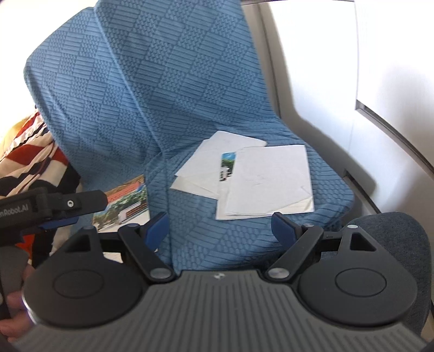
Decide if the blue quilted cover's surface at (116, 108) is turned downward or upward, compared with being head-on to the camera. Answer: Down
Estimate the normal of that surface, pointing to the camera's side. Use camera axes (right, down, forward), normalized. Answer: x=0.07, y=0.59, z=-0.80
